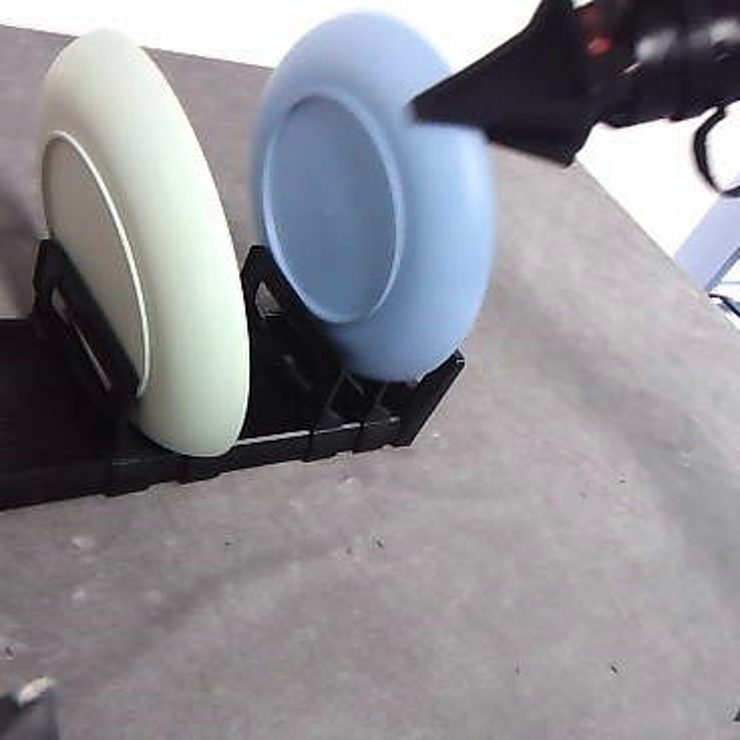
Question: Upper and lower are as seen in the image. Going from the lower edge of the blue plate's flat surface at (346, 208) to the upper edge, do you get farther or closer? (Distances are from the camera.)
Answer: closer

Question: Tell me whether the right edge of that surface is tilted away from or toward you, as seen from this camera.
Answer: toward

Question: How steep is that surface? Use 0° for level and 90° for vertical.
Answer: 77°

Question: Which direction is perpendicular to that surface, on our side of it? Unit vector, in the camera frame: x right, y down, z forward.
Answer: (-0.83, 0.23, -0.51)

